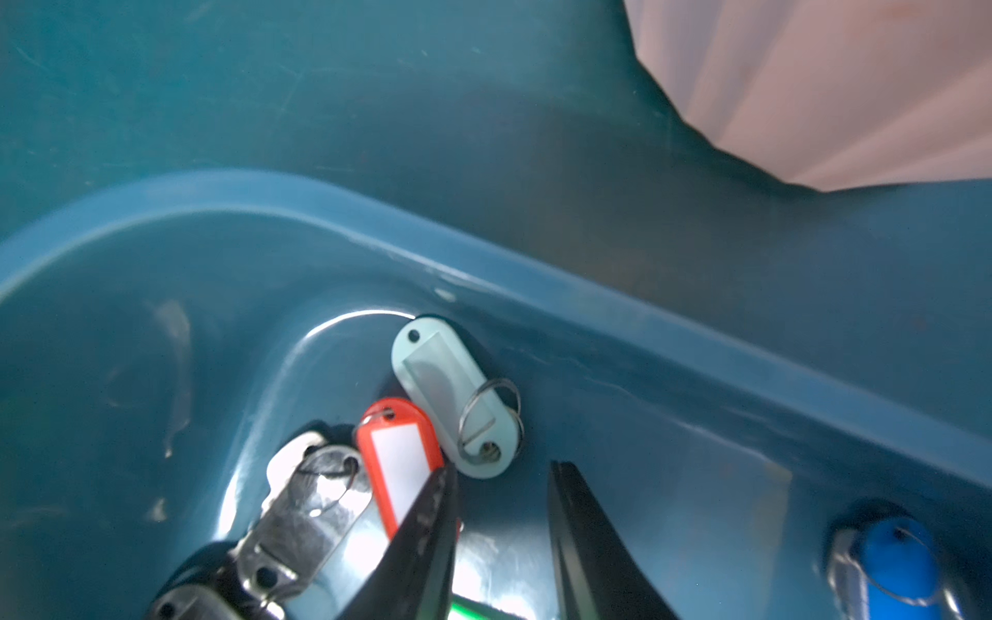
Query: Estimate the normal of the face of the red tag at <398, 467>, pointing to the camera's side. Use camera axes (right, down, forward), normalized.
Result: [0.05, -0.06, -1.00]
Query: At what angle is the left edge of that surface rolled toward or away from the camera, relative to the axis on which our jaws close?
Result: Toward the camera by 3°
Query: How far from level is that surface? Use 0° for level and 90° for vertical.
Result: 2°
